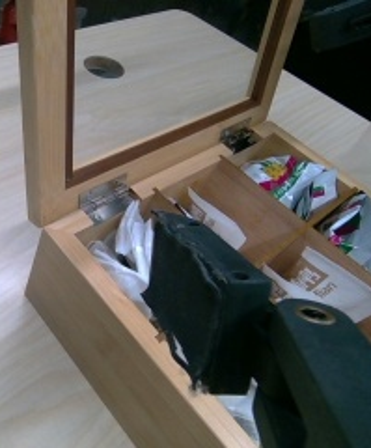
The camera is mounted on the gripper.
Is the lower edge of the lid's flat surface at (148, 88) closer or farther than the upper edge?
farther
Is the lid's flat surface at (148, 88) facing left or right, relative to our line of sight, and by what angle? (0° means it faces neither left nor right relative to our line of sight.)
right by 52°
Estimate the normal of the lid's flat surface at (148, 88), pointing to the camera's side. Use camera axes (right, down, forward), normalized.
(0.79, 0.44, -0.42)
